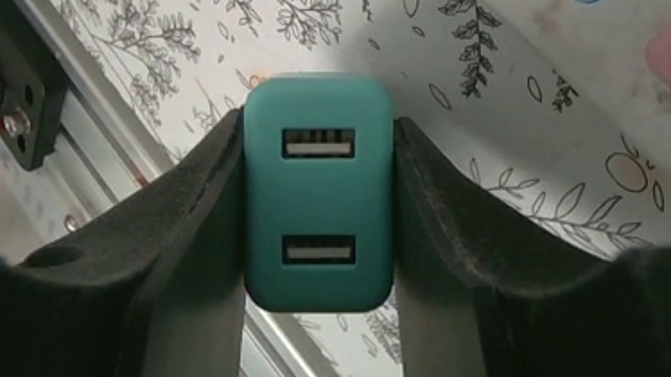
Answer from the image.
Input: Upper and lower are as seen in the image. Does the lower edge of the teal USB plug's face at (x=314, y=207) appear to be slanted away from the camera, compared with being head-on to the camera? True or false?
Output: True.
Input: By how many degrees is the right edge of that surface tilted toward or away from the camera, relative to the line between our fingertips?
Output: 0 deg.
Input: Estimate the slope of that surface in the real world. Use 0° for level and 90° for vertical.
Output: 47 deg.
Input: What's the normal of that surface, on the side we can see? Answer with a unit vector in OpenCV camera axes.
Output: (0.01, 0.23, -0.97)
